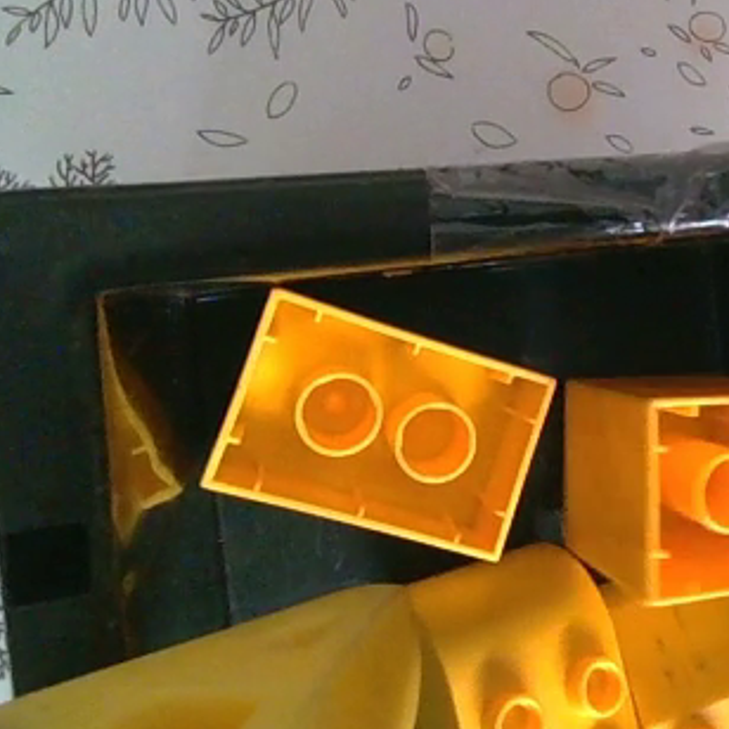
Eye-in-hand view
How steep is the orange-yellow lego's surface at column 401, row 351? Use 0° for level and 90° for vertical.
7°

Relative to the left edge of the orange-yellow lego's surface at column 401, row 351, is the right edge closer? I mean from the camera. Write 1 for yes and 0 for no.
0

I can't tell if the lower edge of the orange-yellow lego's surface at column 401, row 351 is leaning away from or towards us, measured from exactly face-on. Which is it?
Away from us

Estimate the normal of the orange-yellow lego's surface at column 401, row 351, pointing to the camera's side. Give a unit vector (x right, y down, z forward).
[0.13, 0.15, -0.98]

